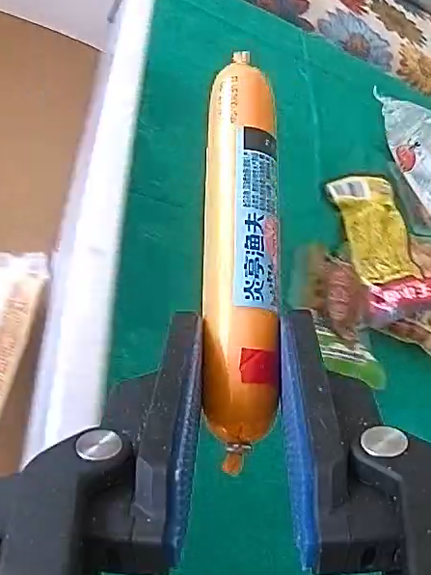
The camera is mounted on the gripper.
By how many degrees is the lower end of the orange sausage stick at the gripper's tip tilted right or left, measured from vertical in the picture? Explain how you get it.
Ends: lower (241,474); upper (242,52)
Result: 0°

